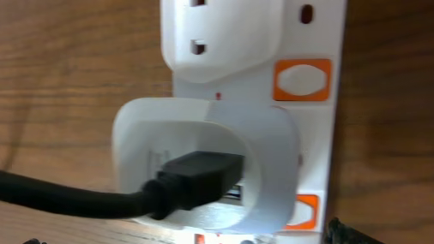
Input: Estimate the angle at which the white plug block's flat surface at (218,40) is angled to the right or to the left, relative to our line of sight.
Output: left by 14°
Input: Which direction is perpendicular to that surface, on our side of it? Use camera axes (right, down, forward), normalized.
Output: x=-0.24, y=0.13, z=-0.96
